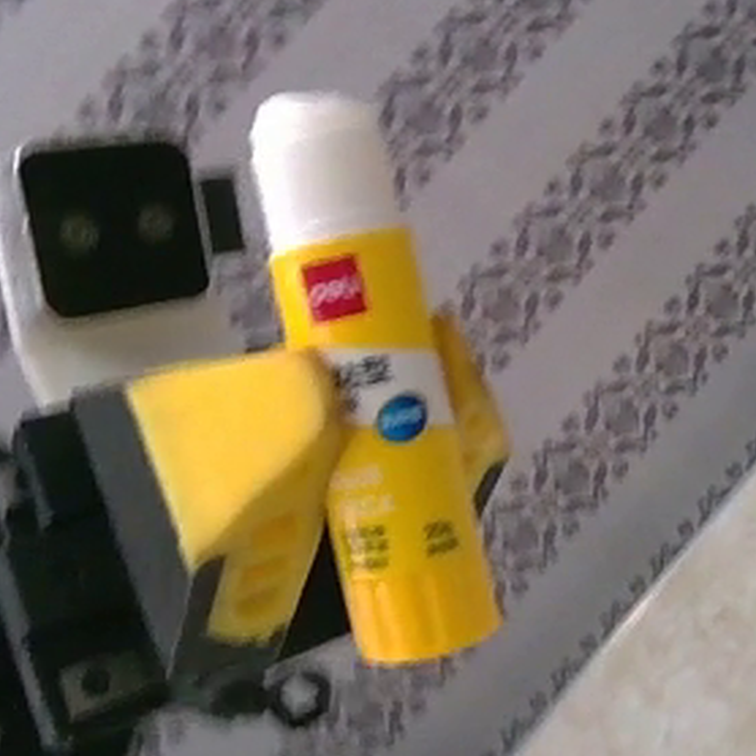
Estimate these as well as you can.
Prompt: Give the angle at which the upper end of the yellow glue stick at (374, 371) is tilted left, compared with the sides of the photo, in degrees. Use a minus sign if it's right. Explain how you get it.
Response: Ends: upper (312, 89); lower (437, 657)
Result: 12

